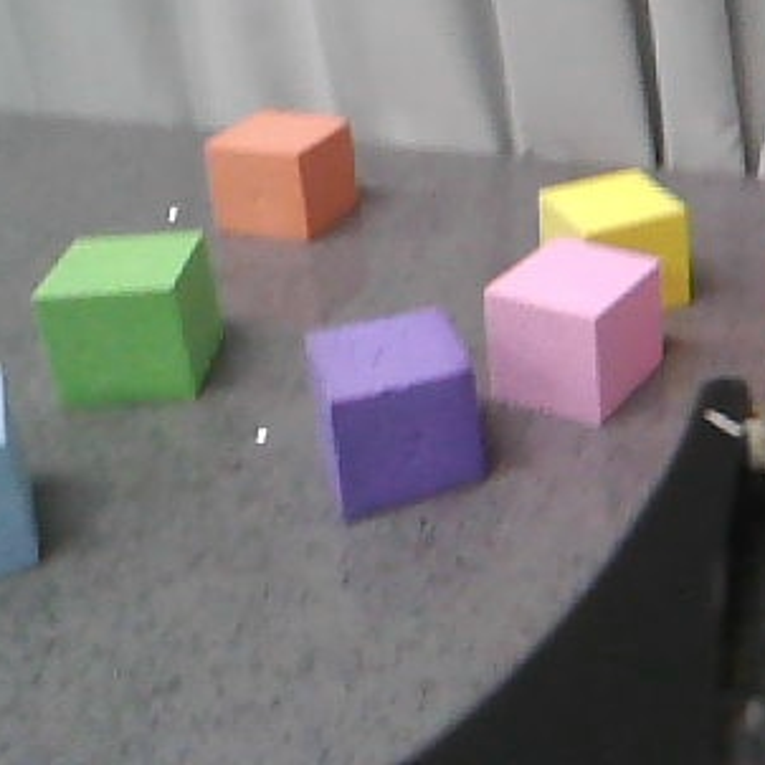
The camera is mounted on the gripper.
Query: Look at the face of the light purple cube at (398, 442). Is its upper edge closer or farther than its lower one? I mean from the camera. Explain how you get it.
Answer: Normal (right, down, forward): (0.21, 0.49, -0.84)
Result: closer
